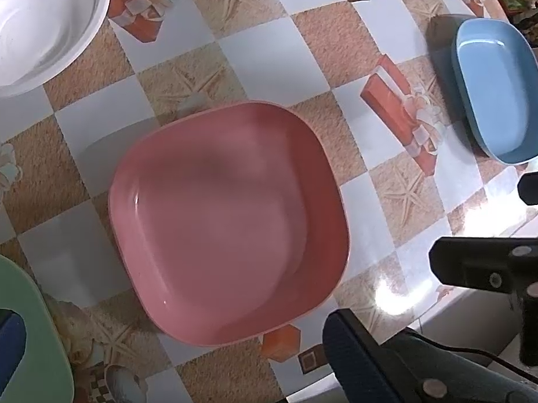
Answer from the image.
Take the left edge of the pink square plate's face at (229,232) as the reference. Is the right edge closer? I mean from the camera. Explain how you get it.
Normal (right, down, forward): (0.26, -0.03, -0.96)
Result: no

